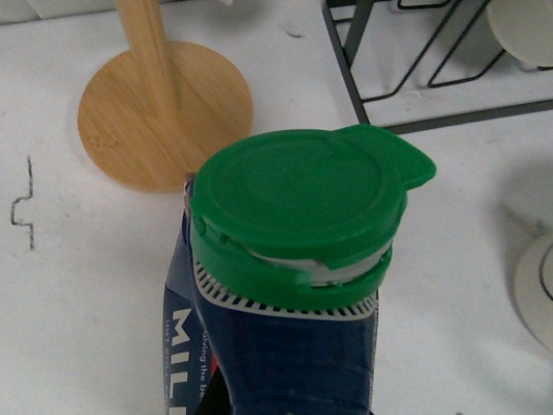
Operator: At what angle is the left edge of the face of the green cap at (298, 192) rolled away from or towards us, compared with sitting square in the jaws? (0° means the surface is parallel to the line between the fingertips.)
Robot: 6 degrees away from us
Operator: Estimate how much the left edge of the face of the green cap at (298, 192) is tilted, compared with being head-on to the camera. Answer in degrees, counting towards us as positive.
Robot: 5
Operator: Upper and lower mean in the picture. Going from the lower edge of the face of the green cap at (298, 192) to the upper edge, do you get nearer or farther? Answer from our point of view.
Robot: Farther
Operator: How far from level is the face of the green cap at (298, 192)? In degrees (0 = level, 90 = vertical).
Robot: 20 degrees
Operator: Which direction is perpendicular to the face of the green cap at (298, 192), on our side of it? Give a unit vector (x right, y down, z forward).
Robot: x=0.02, y=-0.66, z=-0.75
